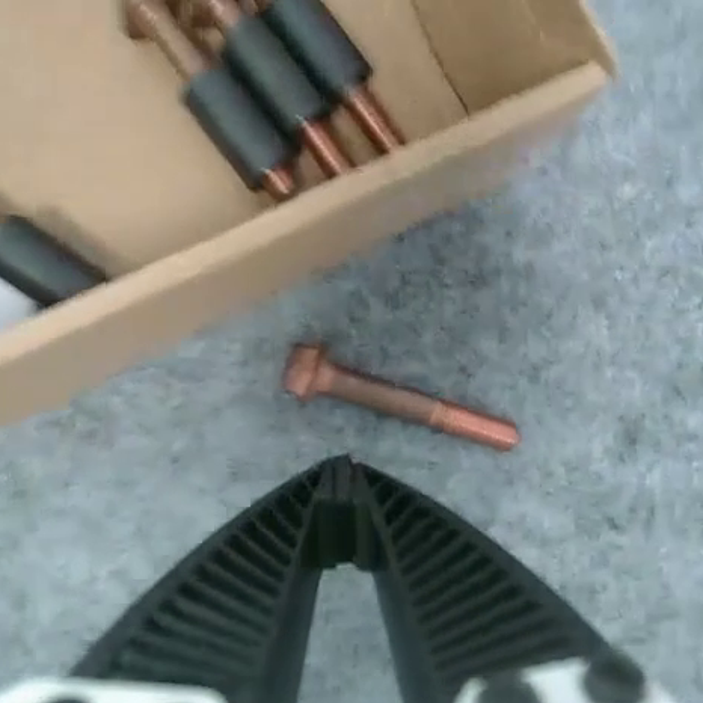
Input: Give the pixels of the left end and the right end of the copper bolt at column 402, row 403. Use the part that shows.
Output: column 286, row 365 and column 519, row 440
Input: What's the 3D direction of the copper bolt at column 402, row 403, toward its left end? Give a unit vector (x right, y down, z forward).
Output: [-0.93, -0.31, -0.17]
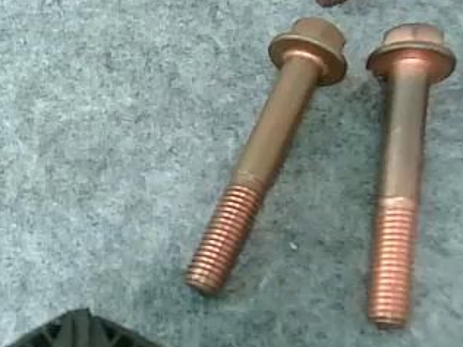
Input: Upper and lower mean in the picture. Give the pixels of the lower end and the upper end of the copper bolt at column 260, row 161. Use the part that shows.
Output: column 199, row 291 and column 326, row 22
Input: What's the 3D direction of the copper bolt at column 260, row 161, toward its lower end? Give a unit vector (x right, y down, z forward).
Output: [-0.40, 0.85, -0.36]
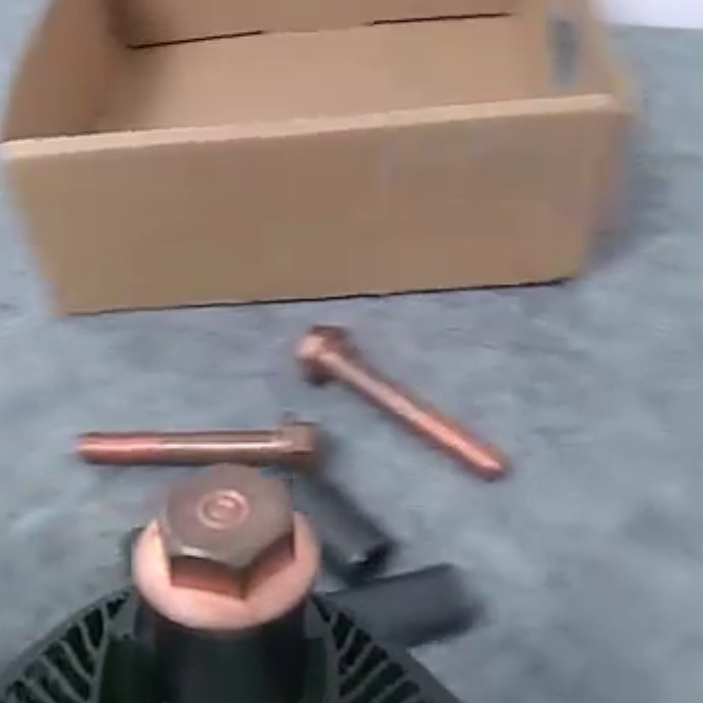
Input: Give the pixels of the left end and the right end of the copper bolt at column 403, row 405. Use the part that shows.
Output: column 303, row 338 and column 505, row 473
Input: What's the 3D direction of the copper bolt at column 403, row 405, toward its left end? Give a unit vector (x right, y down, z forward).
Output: [-0.76, -0.50, 0.40]
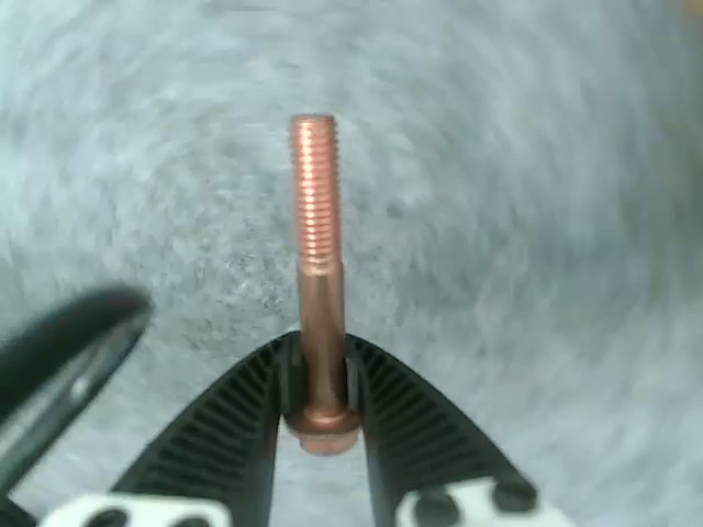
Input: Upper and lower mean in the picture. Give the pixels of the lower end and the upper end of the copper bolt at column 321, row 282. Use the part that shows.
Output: column 328, row 454 and column 313, row 115
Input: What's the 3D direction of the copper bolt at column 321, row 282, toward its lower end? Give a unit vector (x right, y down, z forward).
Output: [0.01, 0.91, 0.42]
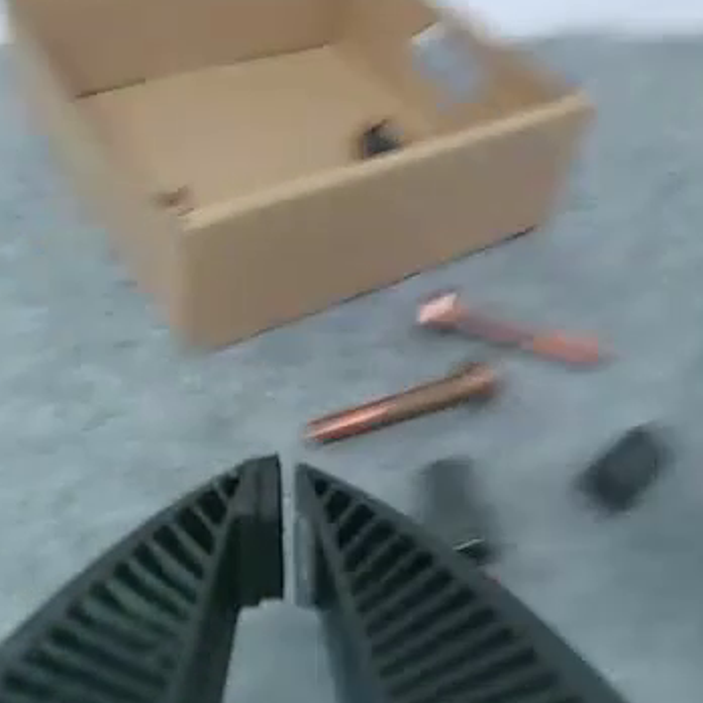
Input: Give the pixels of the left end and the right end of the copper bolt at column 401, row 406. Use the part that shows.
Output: column 306, row 437 and column 498, row 375
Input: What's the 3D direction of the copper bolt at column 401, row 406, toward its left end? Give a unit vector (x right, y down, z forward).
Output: [-0.91, 0.27, -0.31]
